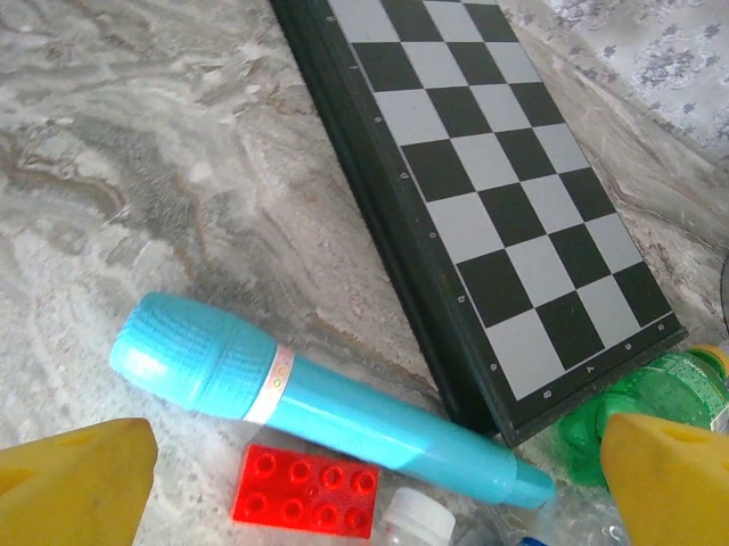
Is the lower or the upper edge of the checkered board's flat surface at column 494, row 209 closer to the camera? lower
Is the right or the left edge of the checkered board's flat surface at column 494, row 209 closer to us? left
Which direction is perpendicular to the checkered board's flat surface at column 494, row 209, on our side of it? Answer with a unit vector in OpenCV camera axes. (0.37, -0.36, -0.86)
